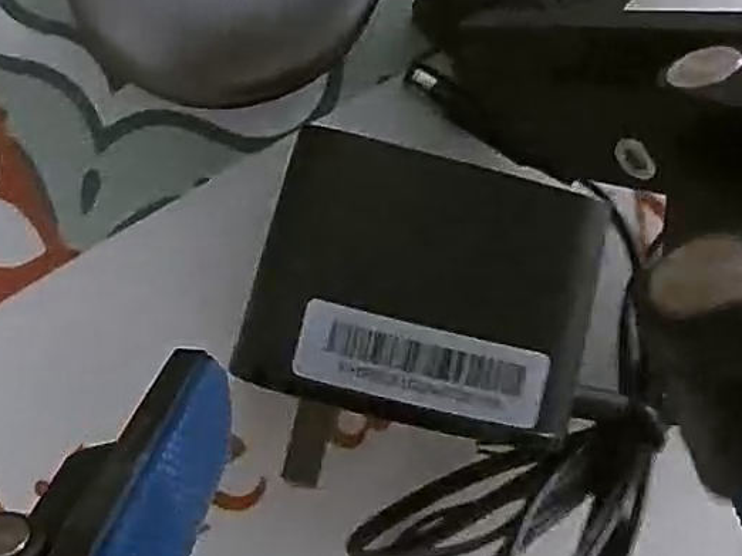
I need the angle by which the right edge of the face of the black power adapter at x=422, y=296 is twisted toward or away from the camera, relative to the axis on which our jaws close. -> Away by 9°.
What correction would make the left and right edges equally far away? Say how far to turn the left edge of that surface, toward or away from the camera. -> Turn it away from the camera by 7°.
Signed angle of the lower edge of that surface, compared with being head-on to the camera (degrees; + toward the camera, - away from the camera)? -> 3
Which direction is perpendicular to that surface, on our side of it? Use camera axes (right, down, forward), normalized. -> x=0.06, y=-0.08, z=-1.00
